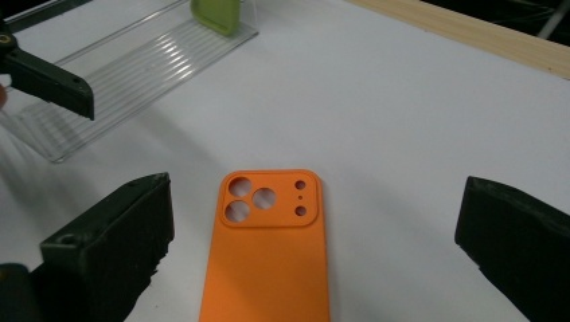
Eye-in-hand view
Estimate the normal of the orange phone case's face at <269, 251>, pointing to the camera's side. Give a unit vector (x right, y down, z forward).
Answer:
[-0.08, -0.54, -0.84]
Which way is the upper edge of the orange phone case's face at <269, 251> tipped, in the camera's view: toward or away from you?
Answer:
Away
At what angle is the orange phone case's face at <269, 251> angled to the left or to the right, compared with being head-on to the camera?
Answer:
Left by 7°
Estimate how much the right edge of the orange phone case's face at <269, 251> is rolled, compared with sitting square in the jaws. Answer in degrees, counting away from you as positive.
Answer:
-5
